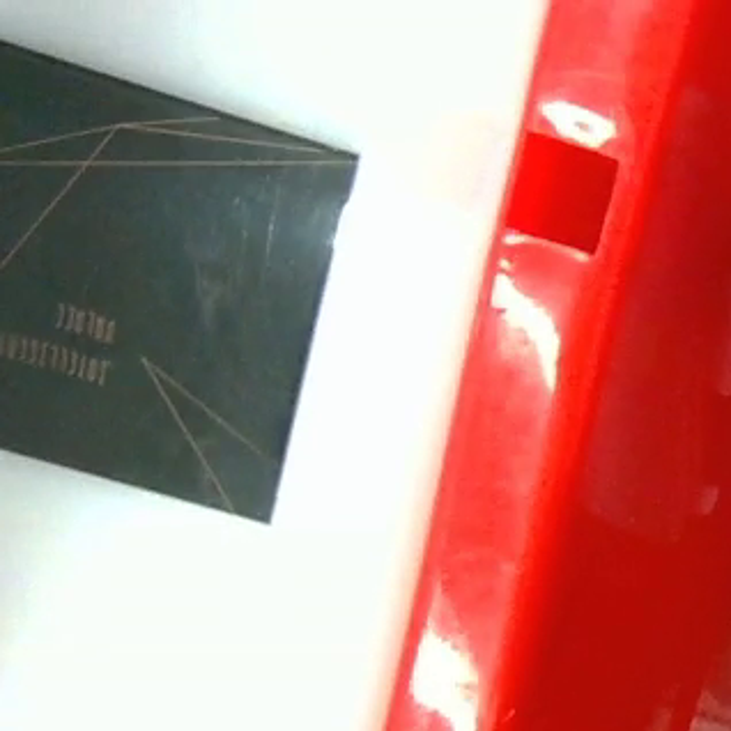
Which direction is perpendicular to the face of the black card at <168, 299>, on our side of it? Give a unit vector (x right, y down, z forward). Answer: x=-0.50, y=-0.01, z=-0.86
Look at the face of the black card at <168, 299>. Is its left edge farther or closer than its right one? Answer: farther
